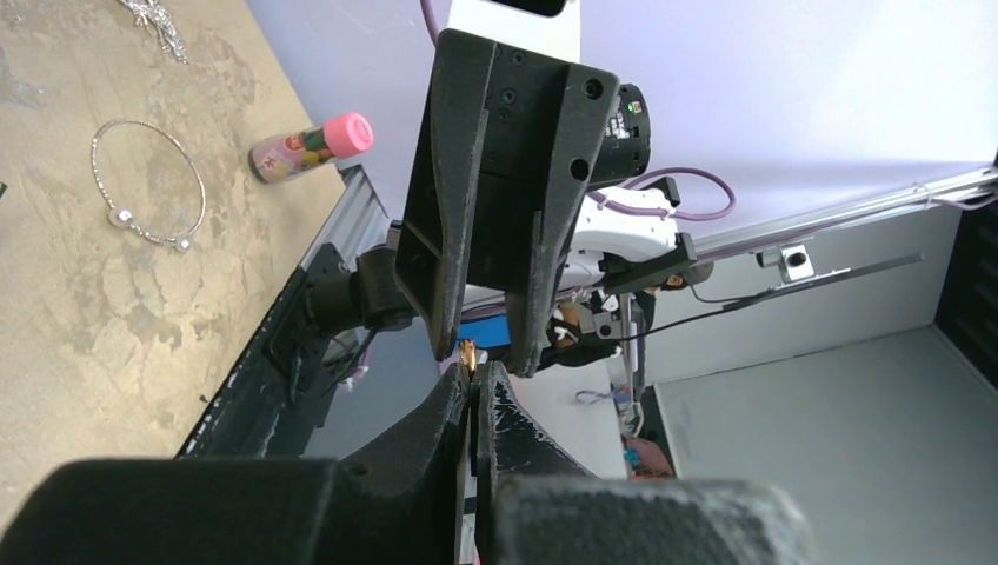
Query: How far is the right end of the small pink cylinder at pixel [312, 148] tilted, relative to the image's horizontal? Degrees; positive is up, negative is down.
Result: 19
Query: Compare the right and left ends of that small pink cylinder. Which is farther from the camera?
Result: The left end
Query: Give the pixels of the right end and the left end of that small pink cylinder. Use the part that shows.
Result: [371, 128] and [250, 169]
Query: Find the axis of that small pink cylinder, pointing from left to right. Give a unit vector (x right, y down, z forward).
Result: [0.95, -0.24, -0.21]
